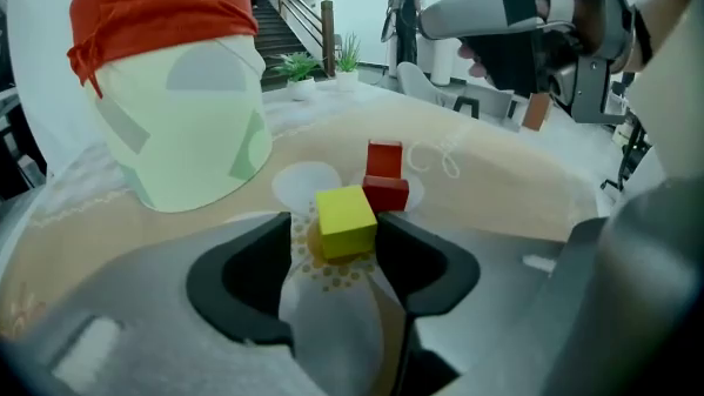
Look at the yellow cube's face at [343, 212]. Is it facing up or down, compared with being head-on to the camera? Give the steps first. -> Normal (right, down, forward): (0.01, -0.64, -0.76)
Result: Up.
